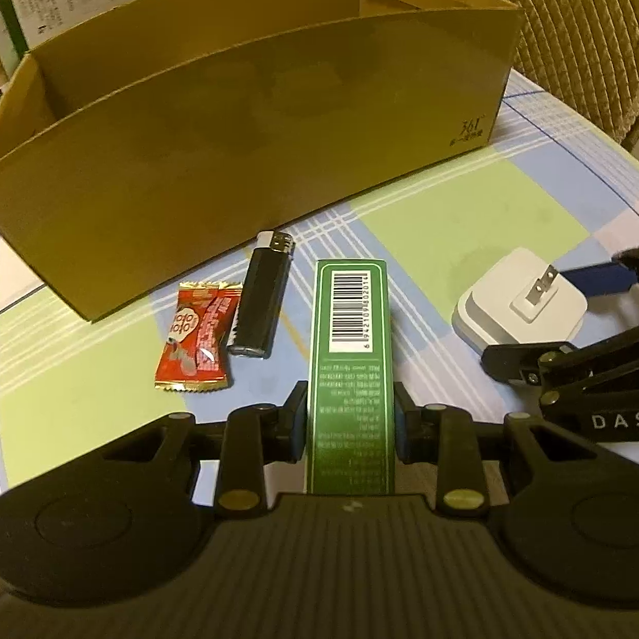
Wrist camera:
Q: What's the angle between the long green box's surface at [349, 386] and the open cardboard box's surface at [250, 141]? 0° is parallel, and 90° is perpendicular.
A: 88 degrees
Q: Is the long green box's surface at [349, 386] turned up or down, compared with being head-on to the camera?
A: up
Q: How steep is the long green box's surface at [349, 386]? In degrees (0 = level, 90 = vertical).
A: 1 degree
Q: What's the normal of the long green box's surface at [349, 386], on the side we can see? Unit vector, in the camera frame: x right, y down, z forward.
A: [-0.05, -0.47, -0.88]
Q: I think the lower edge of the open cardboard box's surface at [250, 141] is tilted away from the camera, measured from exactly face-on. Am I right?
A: yes
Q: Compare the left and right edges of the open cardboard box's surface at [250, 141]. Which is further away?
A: the right edge
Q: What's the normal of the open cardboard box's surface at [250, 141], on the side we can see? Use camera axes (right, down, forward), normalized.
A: [0.48, 0.77, -0.41]
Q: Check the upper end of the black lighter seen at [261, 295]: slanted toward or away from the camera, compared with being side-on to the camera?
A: away from the camera
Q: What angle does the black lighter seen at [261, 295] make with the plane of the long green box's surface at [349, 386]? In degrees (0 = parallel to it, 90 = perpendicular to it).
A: 0 degrees
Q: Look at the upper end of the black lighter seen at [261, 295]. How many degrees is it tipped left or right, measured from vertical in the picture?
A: right by 12 degrees
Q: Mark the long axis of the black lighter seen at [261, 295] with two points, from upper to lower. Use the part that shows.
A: [276, 231] and [248, 359]
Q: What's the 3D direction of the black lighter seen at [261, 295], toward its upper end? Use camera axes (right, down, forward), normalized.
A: [0.11, -0.88, 0.46]
